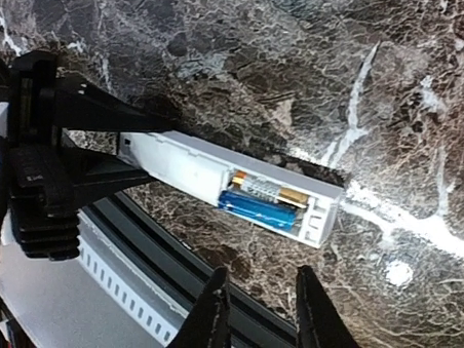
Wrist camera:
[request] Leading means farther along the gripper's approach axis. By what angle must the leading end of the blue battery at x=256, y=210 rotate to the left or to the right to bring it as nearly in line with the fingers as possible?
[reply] Turn it right by 66°.
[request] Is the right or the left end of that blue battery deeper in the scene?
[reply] Left.
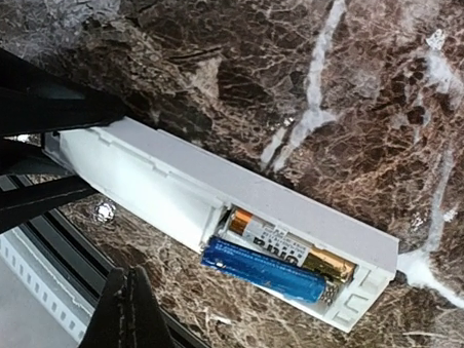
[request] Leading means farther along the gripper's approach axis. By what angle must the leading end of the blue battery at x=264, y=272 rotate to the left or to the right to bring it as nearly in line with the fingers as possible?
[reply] Turn it right by 58°.
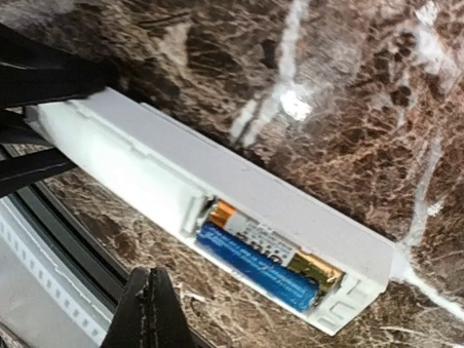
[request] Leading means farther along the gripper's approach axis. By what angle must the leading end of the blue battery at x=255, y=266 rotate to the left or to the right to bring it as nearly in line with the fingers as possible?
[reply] Turn it right by 52°.
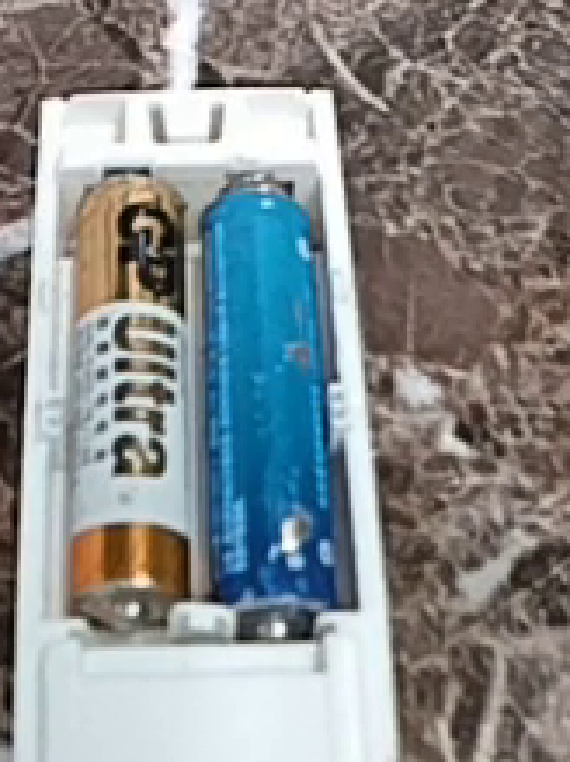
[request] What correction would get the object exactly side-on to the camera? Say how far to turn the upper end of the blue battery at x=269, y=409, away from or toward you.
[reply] Turn it toward me by 32°.
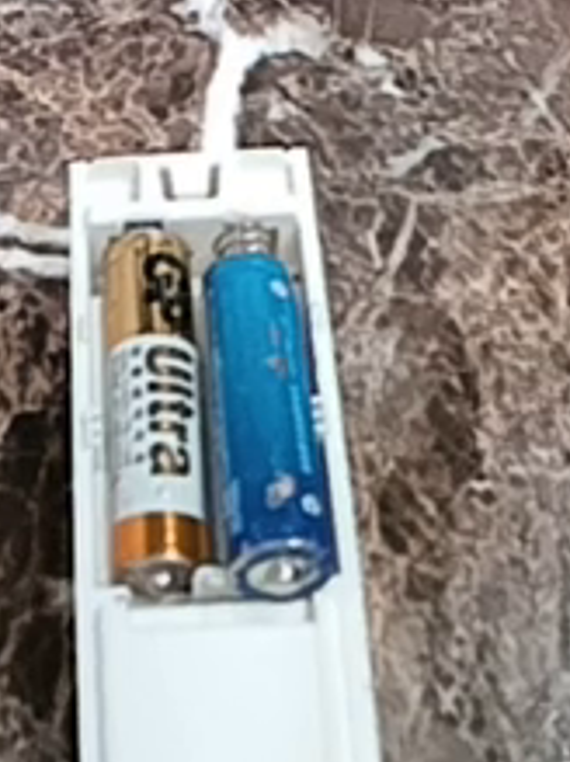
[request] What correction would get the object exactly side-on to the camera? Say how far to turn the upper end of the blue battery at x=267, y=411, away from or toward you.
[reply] Turn it toward me by 41°.
